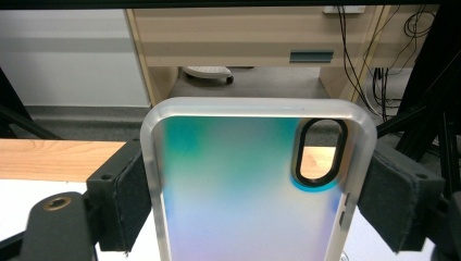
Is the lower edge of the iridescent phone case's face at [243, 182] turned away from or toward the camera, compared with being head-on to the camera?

Away

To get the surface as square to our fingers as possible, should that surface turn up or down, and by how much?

Turn it up by 6 degrees

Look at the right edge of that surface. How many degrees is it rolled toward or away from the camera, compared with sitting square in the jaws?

Away by 1 degree

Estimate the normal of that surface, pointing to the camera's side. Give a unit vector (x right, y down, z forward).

x=0.03, y=0.41, z=-0.91

